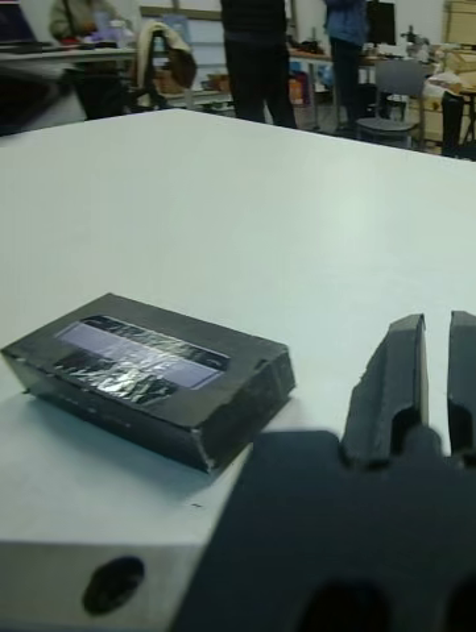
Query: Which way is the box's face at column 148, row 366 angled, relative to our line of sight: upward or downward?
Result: Upward.
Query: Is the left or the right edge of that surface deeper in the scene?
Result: The left edge.
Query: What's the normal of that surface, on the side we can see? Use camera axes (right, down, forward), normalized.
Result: (-0.21, -0.80, -0.56)
